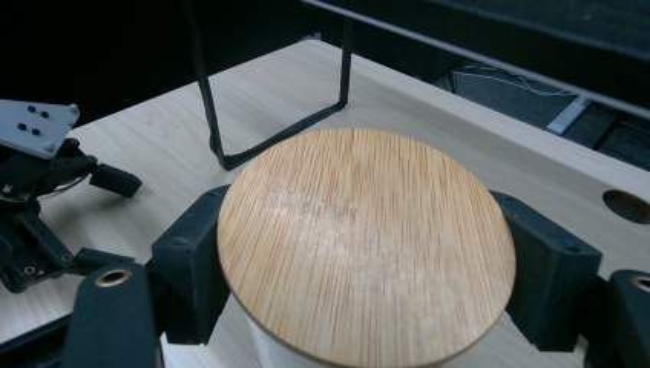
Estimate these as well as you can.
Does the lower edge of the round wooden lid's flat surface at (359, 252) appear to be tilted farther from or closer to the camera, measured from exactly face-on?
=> Closer to the camera.
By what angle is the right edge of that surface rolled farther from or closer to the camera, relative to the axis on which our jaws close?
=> Farther from the camera by 2 degrees.
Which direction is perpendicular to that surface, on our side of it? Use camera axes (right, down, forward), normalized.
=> x=0.05, y=-0.68, z=-0.73
